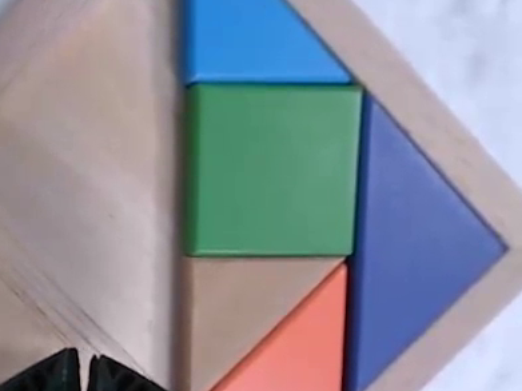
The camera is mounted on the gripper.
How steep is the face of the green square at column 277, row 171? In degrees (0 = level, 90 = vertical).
1 degree.
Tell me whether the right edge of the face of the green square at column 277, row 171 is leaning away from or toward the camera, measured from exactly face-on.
Away.
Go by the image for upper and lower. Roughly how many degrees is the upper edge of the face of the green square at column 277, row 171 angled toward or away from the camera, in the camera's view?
4 degrees away.
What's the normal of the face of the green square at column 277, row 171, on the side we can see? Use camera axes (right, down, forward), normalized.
[0.30, -0.03, -0.95]
